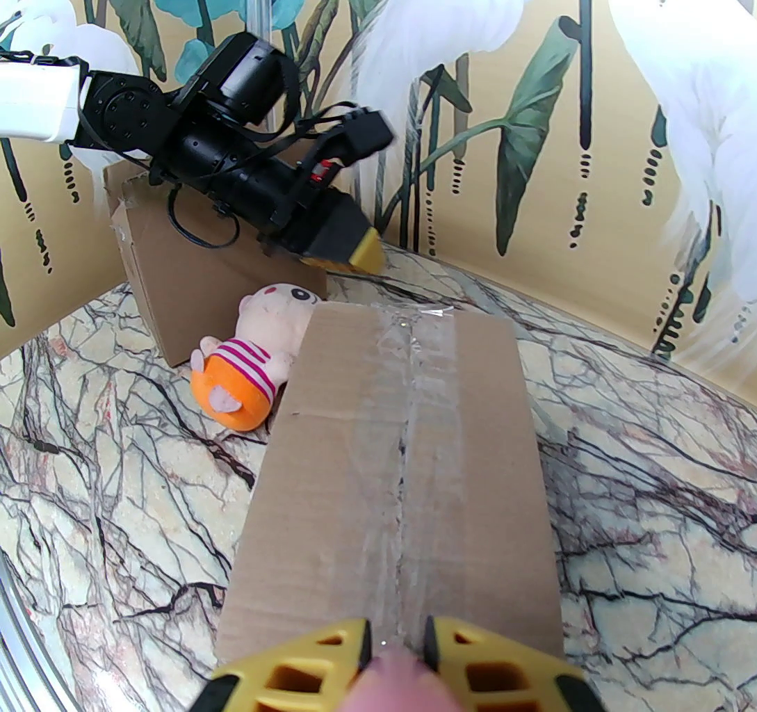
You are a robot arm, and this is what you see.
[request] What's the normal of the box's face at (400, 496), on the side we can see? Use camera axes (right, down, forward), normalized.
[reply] [0.05, -0.78, -0.62]
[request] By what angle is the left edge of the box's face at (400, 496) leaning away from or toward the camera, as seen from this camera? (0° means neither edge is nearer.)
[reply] Toward by 5°.
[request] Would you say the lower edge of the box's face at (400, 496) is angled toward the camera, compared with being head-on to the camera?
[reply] Yep.
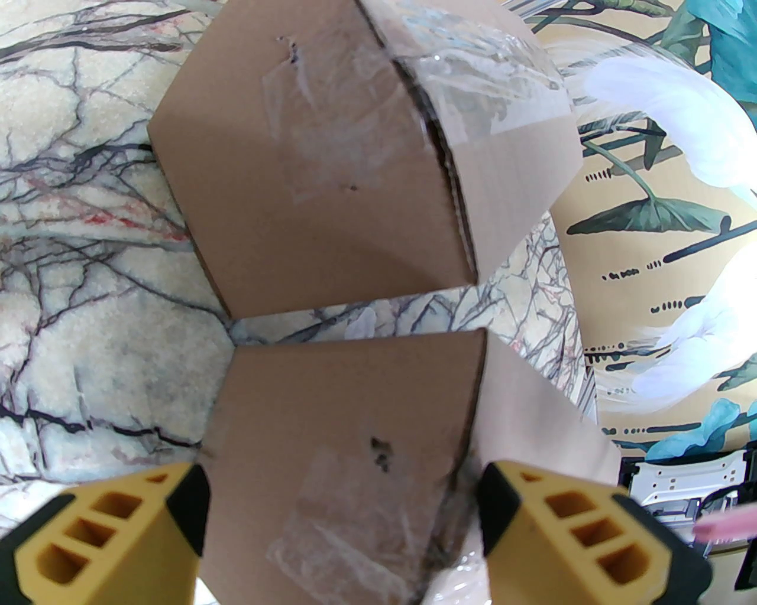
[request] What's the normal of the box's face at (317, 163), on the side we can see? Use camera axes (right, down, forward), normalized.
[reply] [-0.58, 0.46, -0.67]
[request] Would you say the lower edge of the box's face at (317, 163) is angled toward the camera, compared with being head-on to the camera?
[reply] Nope.
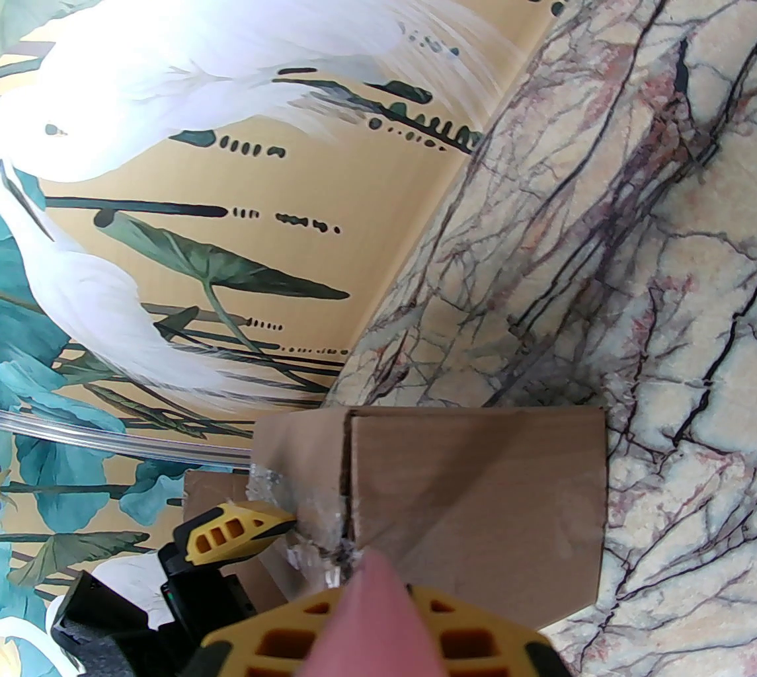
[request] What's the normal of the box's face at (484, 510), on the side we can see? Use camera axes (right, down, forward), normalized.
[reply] [0.44, -0.21, -0.88]
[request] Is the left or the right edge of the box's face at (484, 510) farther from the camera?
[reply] Right.
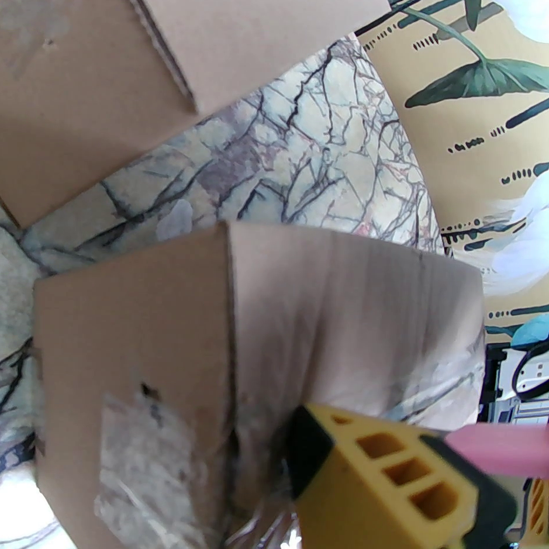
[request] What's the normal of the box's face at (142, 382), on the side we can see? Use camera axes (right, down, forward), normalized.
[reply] [-0.62, 0.02, -0.79]
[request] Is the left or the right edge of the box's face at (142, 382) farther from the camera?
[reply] Left.
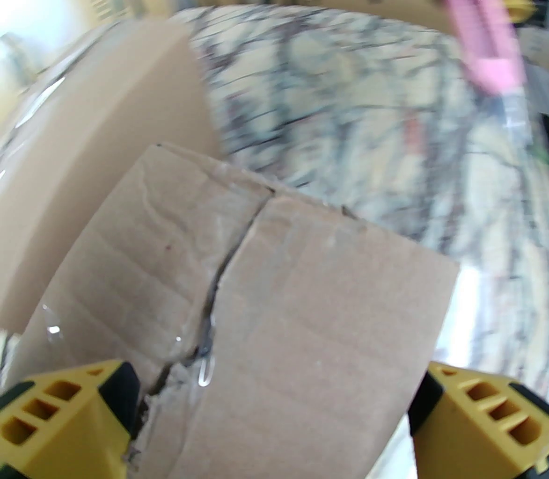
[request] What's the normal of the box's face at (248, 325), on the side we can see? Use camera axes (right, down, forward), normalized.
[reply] [-0.11, -0.41, -0.90]
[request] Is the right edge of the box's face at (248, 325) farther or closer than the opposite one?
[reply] Closer.
